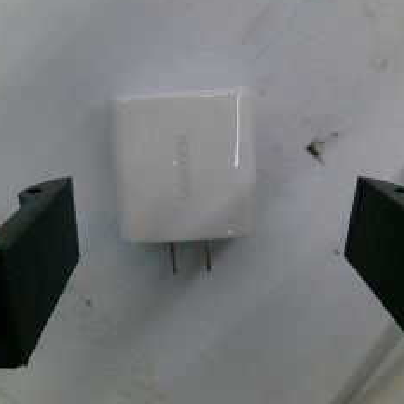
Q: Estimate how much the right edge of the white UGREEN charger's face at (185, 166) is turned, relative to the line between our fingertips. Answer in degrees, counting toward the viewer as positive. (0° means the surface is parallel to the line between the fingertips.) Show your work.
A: Normal (right, down, forward): [0.01, 0.14, -0.99]
Line between the fingertips: [1.00, 0.00, 0.06]
Result: 3
